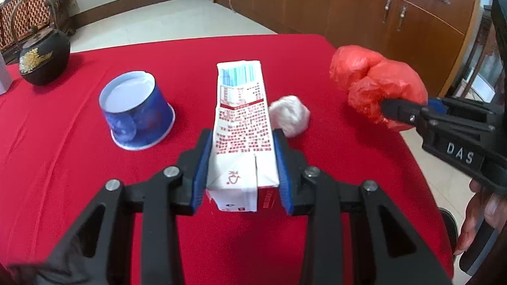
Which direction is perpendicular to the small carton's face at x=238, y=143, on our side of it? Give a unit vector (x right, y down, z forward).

(-0.07, -0.58, -0.81)

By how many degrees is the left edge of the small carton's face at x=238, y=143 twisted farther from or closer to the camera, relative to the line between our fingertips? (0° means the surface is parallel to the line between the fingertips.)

8° farther

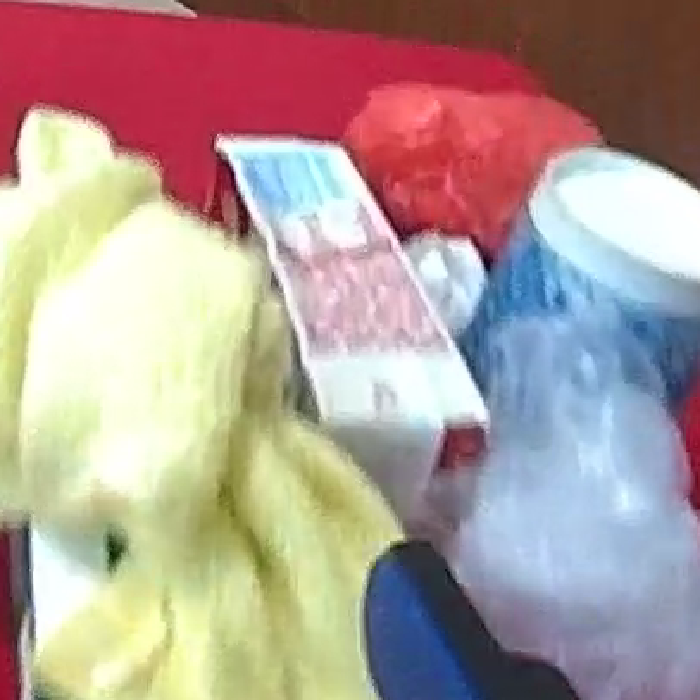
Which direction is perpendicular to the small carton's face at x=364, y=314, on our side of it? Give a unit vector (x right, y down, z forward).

(0.22, -0.79, -0.58)

